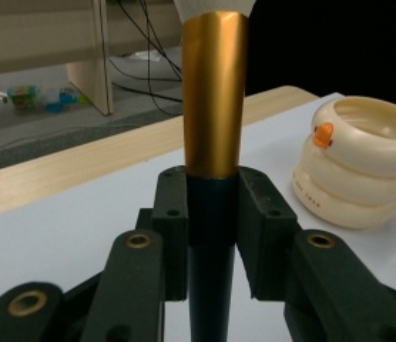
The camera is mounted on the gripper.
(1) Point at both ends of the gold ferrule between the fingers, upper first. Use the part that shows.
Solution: (216, 12) and (212, 177)
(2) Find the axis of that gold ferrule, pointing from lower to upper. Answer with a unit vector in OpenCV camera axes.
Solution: (0.01, -0.97, -0.26)
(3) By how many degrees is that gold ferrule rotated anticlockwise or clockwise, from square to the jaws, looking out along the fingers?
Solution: 0°.
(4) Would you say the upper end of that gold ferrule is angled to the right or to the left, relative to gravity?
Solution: Left.
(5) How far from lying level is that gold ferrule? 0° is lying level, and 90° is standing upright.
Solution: 67°.
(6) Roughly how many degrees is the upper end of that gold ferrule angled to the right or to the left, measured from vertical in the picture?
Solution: Right by 1°.
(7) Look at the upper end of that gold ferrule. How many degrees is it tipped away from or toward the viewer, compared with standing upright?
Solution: Away by 22°.
